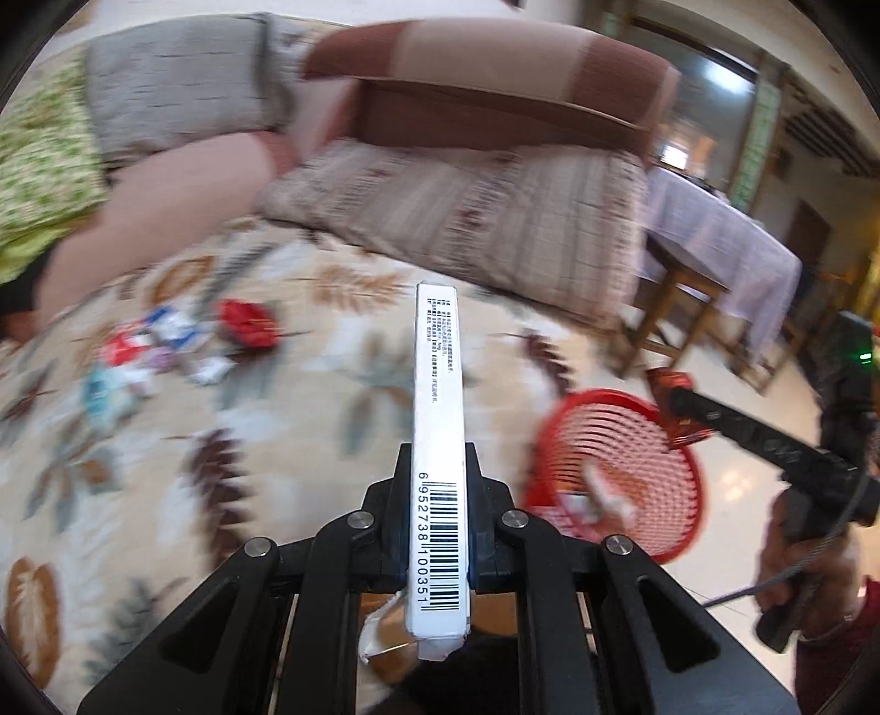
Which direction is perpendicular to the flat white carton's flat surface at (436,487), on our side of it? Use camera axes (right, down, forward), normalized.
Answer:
(0.16, -0.53, -0.83)
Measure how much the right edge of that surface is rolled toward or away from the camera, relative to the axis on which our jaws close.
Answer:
Away by 8°.
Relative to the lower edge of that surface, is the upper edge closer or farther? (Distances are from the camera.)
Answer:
Farther.
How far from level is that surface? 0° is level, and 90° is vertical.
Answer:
16°.
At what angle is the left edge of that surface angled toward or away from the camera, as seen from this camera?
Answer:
Toward by 9°.
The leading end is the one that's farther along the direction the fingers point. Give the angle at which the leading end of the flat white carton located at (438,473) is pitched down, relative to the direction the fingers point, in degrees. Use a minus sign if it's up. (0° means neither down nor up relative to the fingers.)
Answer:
-44
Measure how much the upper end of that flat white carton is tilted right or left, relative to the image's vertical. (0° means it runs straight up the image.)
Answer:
0°.
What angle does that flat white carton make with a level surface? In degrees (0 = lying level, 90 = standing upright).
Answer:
16°.
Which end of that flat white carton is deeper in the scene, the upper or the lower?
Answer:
Upper.
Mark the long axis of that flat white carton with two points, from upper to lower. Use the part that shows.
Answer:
(438,283) and (437,660)
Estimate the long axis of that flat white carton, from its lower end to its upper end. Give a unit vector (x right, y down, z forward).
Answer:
(0.00, -0.84, 0.54)
